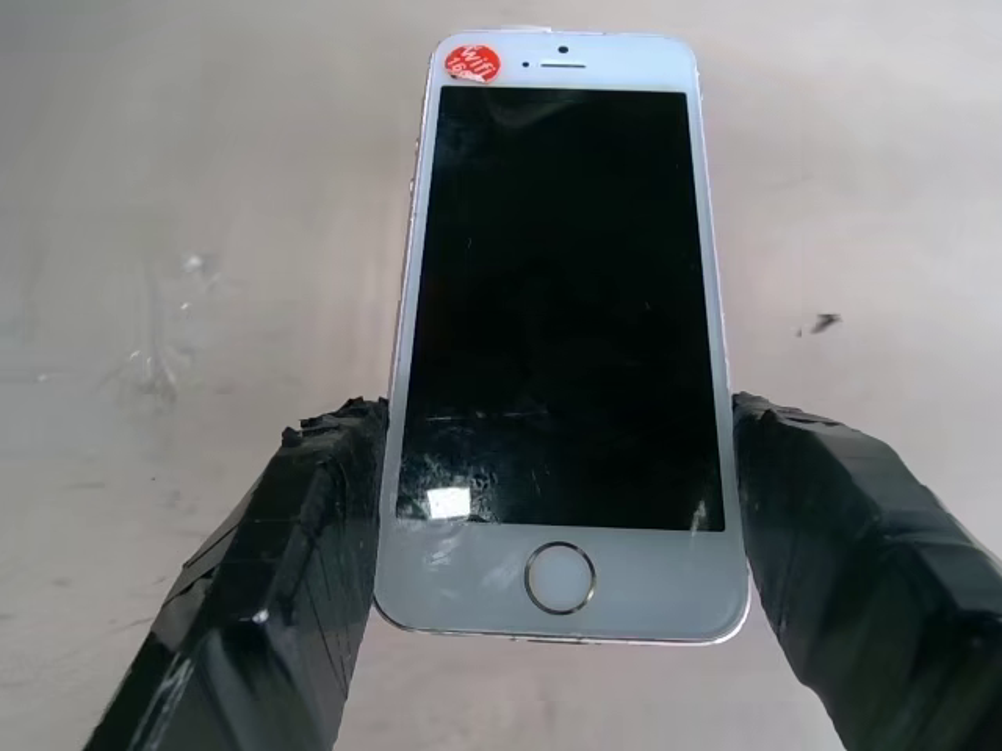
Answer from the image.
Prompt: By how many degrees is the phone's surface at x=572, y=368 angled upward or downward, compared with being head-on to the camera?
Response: 23° upward

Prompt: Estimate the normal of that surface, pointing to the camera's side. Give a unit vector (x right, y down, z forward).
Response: [-0.01, -0.37, -0.93]

